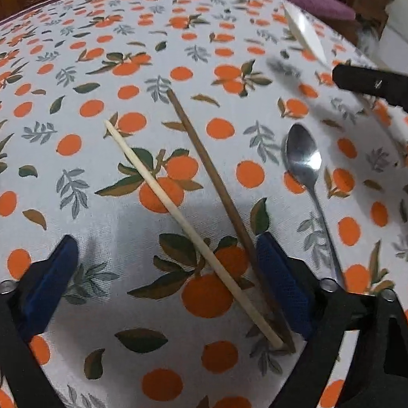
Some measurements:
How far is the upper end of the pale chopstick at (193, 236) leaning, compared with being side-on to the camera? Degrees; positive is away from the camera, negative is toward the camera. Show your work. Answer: Ends: upper (106, 120); lower (282, 347)
Axis, lower to upper (right, down, forward): [-0.62, -0.74, 0.25]
Result: 15
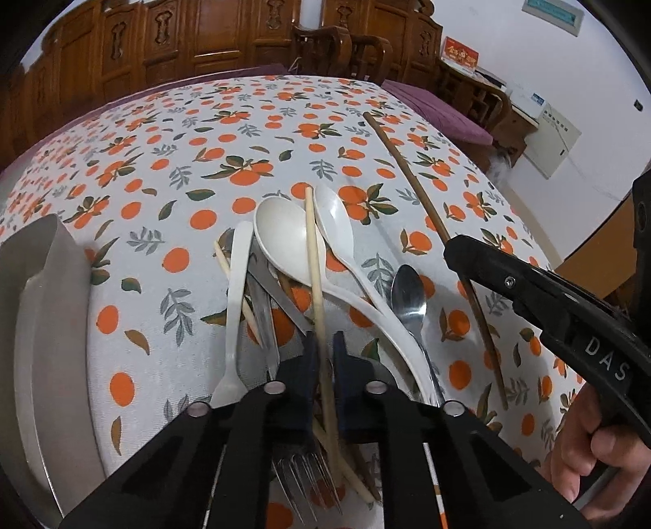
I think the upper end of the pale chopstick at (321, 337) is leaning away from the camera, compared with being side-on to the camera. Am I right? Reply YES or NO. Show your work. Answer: Ends: upper (307, 186); lower (337, 485)
Axis, lower to upper (right, down, forward): [-0.10, -0.88, 0.46]
Result: YES
